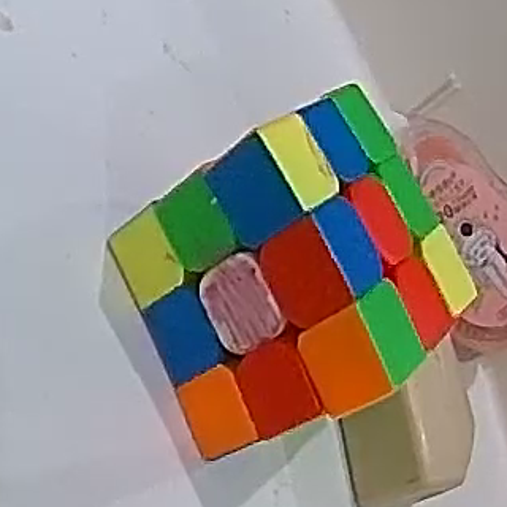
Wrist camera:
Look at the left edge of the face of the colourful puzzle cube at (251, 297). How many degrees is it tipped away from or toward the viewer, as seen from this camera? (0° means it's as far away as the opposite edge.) 26 degrees away
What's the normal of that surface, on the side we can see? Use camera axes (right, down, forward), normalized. x=-0.43, y=0.12, z=-0.89
